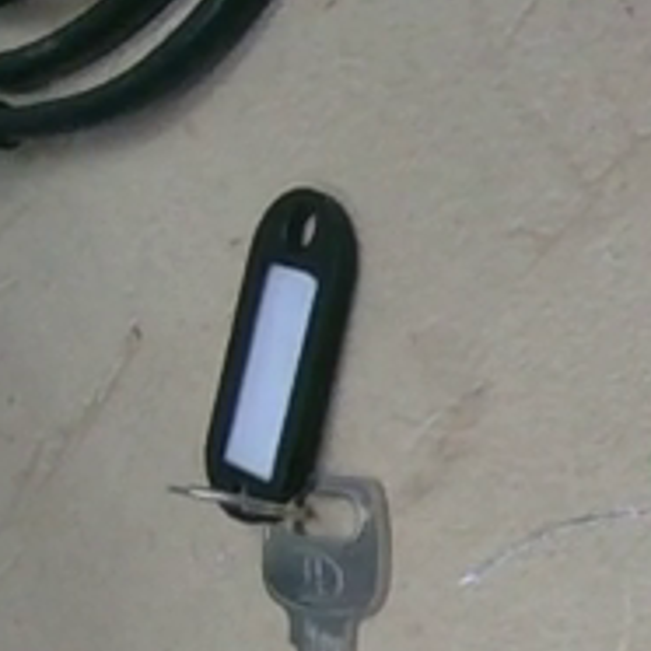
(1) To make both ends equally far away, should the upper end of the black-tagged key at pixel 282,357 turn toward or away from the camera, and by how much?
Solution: turn it 4° away from the camera
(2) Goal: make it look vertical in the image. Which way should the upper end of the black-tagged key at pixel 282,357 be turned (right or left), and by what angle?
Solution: turn it 12° left
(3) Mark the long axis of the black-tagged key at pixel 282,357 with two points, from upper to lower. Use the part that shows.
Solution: 319,192 and 247,520
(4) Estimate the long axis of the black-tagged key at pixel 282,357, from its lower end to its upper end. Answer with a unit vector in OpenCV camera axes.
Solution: [0.24, -0.97, -0.04]
